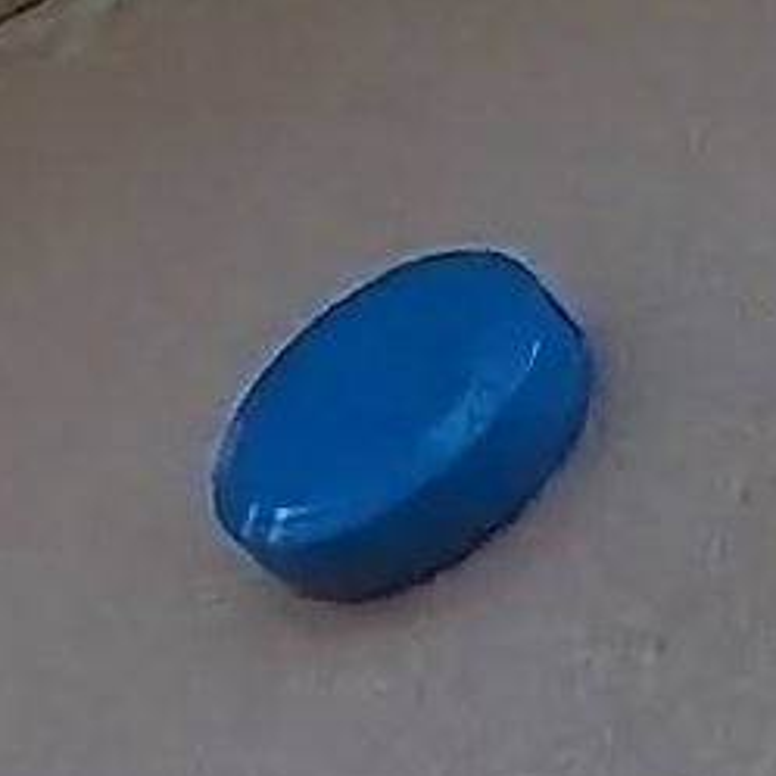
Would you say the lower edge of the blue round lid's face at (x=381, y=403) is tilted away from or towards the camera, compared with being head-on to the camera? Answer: towards
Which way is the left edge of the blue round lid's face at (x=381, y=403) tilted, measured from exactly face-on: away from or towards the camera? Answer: away
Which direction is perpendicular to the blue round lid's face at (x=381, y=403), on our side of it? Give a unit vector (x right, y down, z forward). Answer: (-0.54, -0.63, -0.56)
